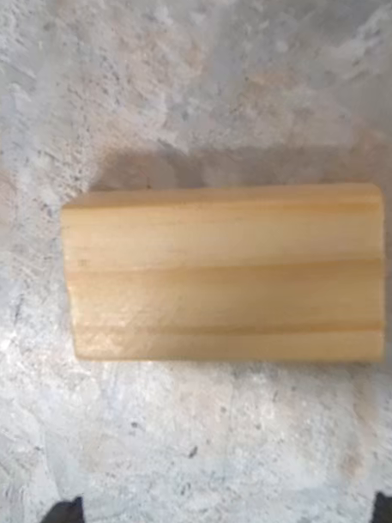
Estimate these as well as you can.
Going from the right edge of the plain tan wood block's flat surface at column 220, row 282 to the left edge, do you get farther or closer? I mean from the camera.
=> Farther
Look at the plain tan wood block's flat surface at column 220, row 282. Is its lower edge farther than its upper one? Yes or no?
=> Yes
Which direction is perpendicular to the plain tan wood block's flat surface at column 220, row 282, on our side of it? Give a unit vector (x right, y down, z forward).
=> x=-0.18, y=0.28, z=-0.94
